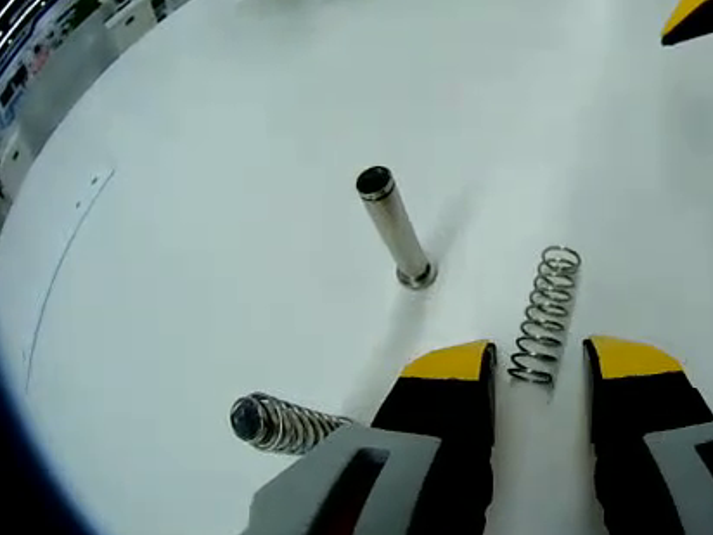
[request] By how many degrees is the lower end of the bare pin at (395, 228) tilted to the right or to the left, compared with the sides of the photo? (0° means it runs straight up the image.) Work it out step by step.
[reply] Ends: lower (423, 288); upper (369, 167)
Result: Right by 24 degrees
